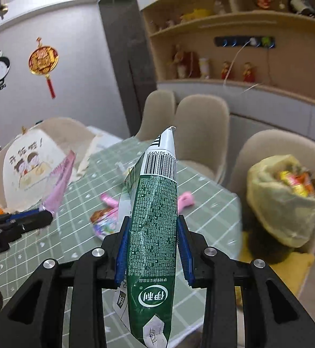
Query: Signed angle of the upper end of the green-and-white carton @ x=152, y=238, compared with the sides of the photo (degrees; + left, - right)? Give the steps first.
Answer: Ends: upper x=158, y=125; lower x=145, y=347
Result: -3
